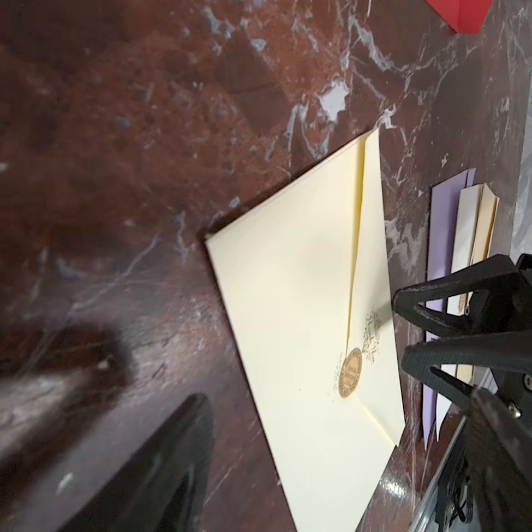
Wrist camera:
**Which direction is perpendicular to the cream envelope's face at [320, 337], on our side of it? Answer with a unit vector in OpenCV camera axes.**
x=0.70, y=0.23, z=-0.67

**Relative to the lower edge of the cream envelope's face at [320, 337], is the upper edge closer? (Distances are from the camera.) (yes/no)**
yes

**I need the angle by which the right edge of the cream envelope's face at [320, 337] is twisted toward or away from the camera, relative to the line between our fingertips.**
55° away

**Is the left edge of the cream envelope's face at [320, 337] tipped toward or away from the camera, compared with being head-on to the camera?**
toward

